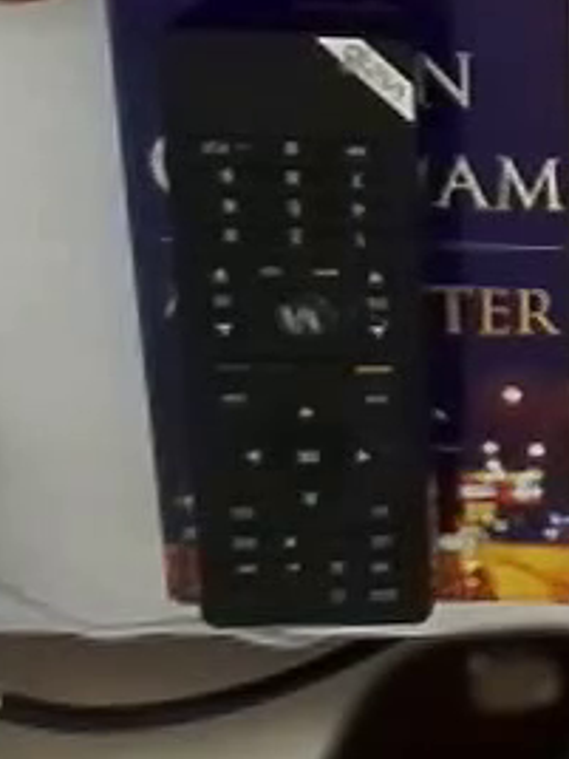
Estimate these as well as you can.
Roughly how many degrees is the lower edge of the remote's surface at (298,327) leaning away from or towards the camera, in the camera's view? away from the camera by 30°
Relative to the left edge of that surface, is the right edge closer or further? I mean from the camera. closer
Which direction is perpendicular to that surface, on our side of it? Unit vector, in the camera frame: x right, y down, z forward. x=-0.26, y=0.51, z=-0.82
